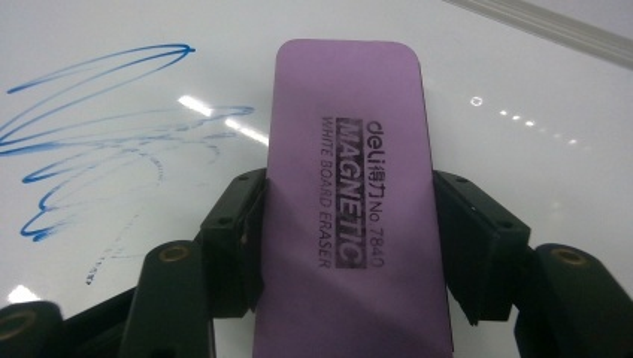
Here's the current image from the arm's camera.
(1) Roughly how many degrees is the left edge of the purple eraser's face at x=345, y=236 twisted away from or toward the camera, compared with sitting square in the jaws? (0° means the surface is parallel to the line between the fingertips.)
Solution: away by 1 degree
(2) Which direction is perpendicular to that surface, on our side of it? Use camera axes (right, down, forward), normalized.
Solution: x=-0.01, y=-0.26, z=-0.97
